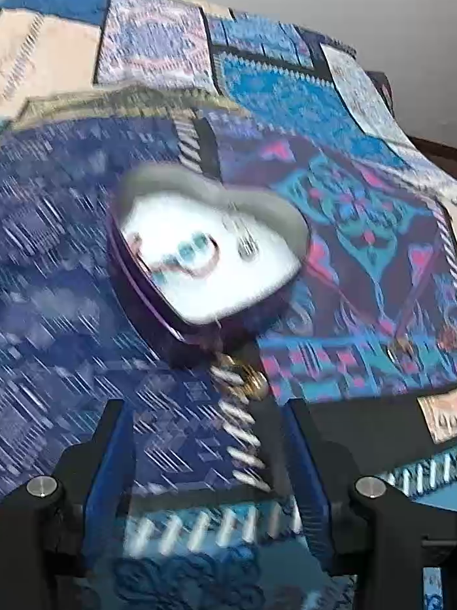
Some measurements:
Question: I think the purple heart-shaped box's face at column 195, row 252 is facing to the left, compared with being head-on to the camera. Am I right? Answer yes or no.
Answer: No

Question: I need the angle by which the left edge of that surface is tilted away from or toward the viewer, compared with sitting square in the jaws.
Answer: 9° toward the viewer

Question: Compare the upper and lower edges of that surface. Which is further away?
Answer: The upper edge

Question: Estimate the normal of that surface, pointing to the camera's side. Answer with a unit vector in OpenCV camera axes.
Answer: x=0.21, y=-0.60, z=-0.77

